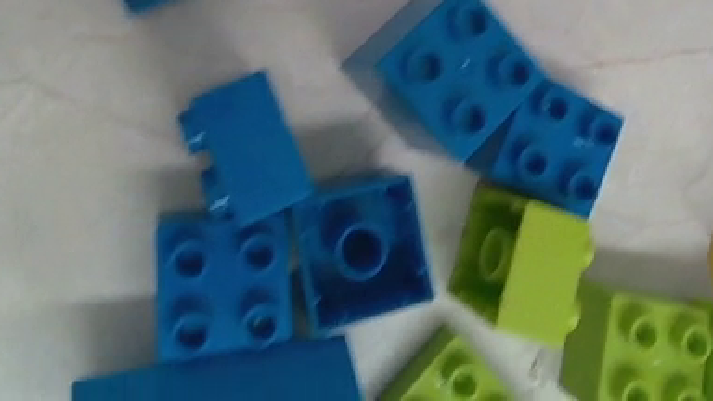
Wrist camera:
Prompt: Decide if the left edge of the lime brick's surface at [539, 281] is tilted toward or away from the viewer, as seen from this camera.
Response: toward the viewer

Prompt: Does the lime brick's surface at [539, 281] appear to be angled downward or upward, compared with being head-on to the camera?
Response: downward

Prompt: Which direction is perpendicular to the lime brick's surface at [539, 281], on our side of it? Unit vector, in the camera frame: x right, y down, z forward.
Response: x=0.20, y=0.16, z=-0.97

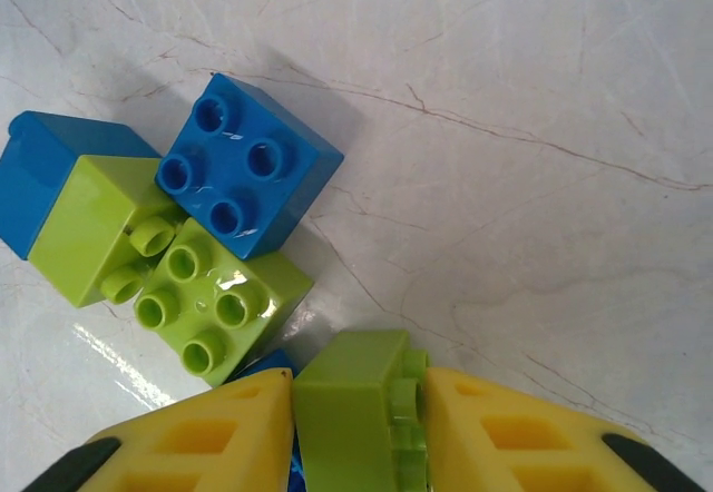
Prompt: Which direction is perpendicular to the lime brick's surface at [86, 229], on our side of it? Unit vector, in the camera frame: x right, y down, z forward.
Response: x=-0.26, y=0.16, z=-0.95

